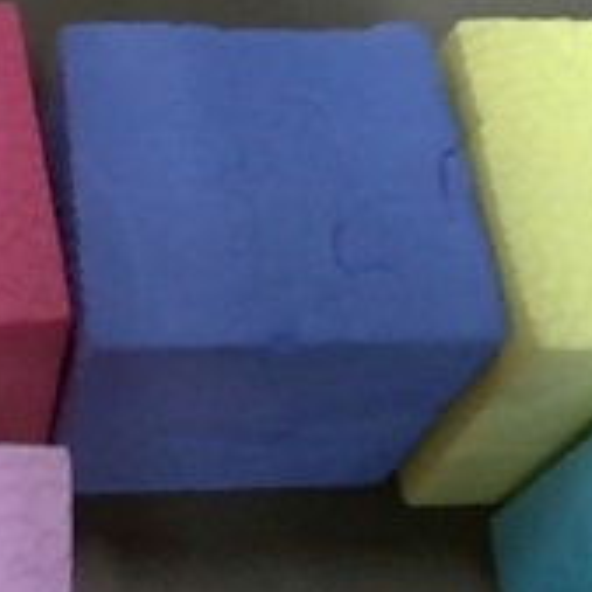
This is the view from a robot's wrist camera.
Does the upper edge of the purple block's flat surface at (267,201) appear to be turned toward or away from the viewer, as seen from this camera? Away from the viewer
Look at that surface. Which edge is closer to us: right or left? The left edge
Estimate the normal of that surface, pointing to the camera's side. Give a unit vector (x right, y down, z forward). (0.23, -0.47, -0.85)
